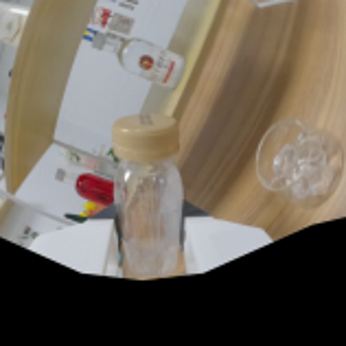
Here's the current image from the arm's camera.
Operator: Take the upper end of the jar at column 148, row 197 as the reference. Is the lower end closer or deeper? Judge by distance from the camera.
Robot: deeper
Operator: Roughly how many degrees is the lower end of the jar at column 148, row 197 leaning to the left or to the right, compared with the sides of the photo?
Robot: to the right by 4°
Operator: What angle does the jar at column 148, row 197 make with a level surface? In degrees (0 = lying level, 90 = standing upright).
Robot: 26°
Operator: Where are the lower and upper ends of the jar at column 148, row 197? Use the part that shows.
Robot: column 154, row 277 and column 143, row 114
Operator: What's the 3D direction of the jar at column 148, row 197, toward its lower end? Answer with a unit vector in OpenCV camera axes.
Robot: x=0.02, y=0.89, z=0.46
